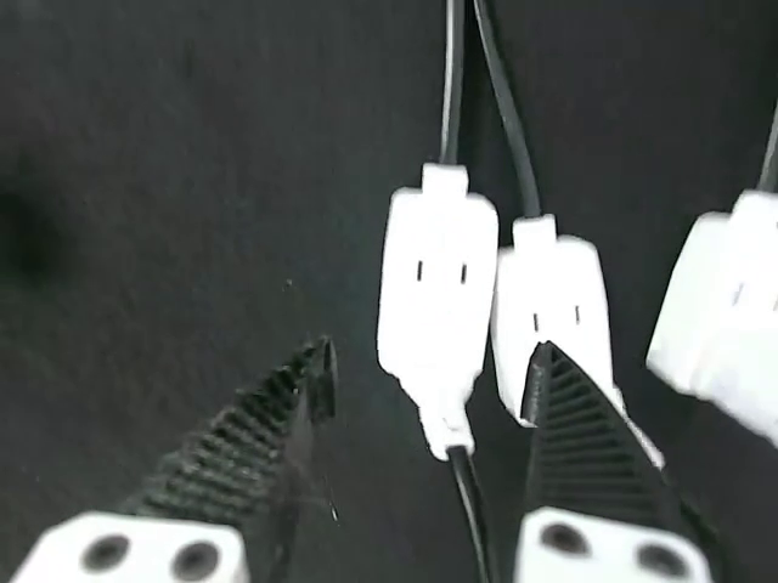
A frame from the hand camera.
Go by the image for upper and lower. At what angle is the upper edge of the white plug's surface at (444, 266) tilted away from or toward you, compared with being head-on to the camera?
4 deg away
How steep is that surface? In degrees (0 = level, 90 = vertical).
18 deg
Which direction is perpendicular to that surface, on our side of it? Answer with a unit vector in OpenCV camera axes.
x=-0.02, y=-0.02, z=-1.00
